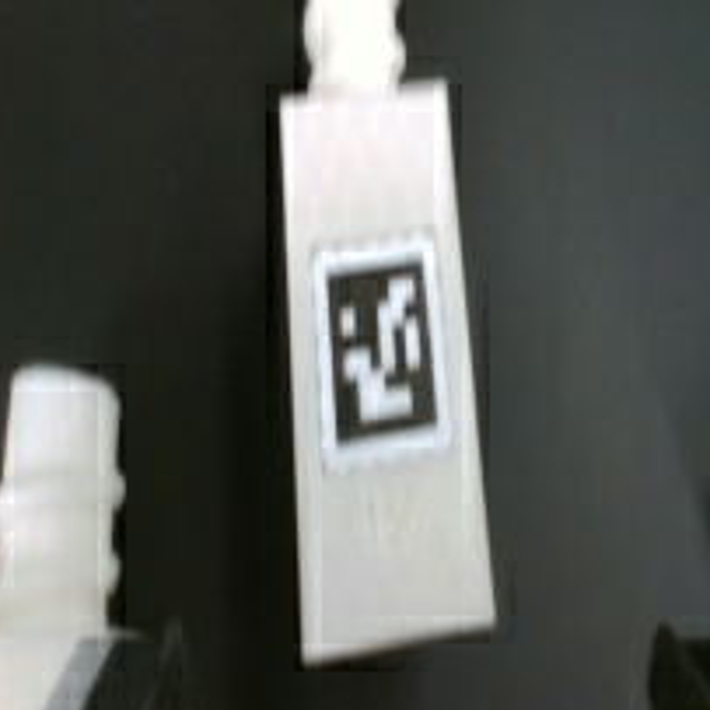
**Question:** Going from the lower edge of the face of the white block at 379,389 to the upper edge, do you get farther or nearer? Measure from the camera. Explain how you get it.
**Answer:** Normal (right, down, forward): x=0.01, y=-0.37, z=-0.93
Result: farther

